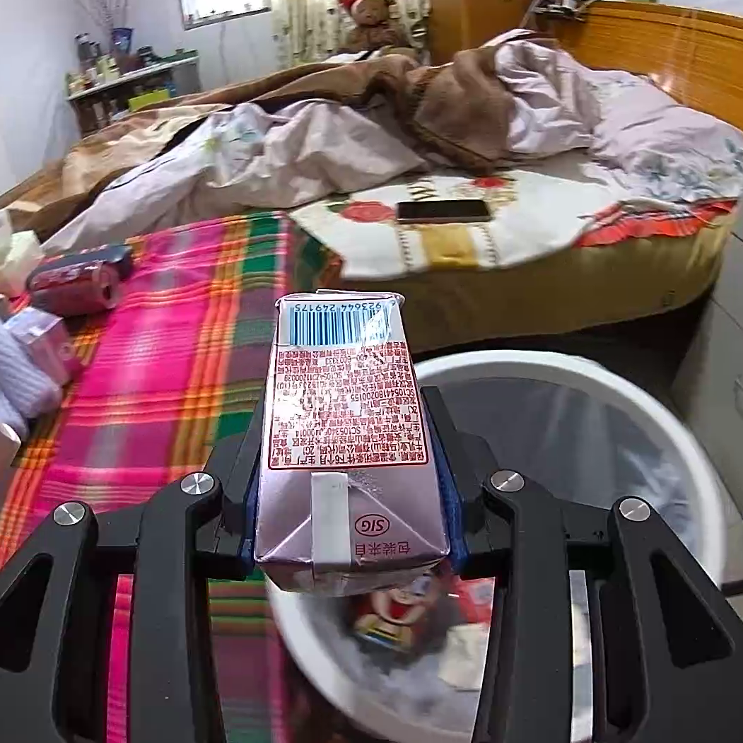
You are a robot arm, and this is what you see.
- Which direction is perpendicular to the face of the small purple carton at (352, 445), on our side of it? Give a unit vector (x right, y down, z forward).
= (0.06, -0.56, -0.83)
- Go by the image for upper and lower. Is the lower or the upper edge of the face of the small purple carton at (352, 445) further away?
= upper
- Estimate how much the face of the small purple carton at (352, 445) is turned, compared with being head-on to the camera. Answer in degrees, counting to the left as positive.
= -1
